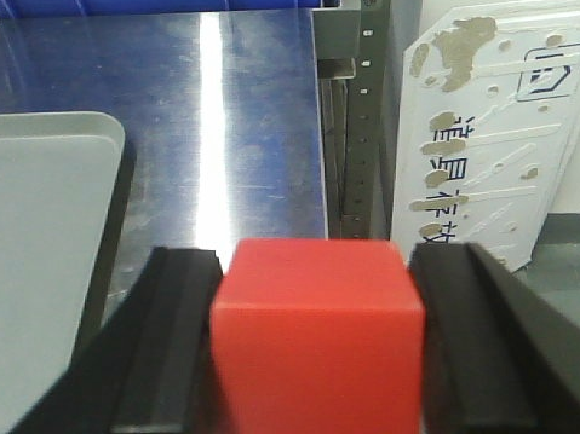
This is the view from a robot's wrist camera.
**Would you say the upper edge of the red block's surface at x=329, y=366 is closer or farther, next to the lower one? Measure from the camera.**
closer

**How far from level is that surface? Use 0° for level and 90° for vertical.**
60 deg

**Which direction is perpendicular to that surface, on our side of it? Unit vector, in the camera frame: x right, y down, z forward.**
(0.02, 0.39, -0.92)

